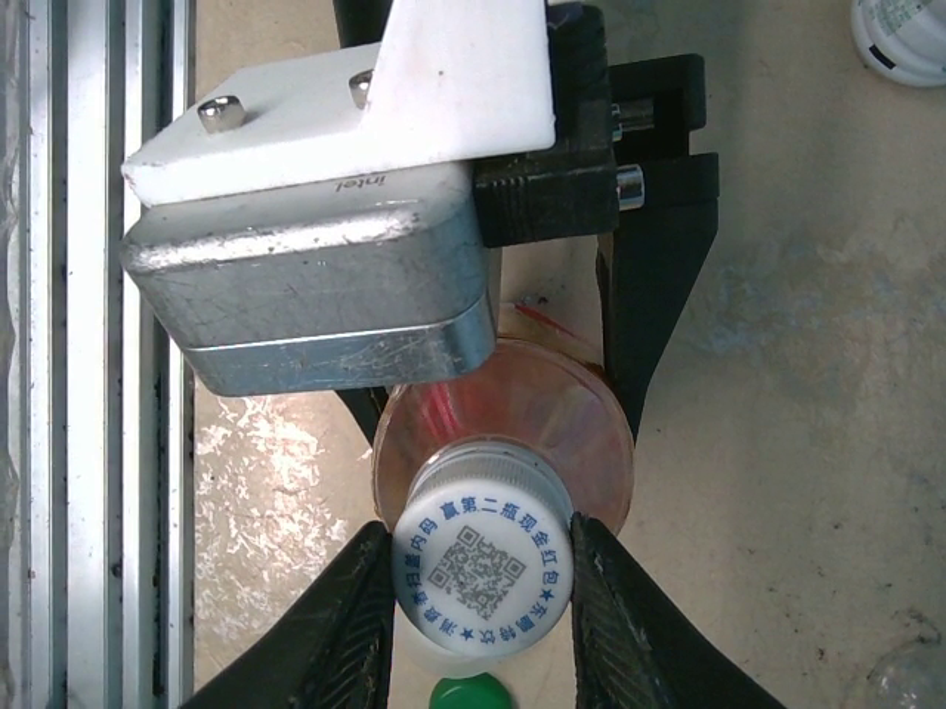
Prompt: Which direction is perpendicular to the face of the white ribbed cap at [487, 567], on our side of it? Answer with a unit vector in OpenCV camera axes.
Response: [-0.09, 0.18, -0.98]

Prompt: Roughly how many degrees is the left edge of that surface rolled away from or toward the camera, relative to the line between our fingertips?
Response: Away by 4 deg

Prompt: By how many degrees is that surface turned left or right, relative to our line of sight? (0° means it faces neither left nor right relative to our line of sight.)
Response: Left by 4 deg

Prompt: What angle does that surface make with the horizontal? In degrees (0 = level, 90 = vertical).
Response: 8 deg

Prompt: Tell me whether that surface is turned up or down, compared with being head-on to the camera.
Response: Down

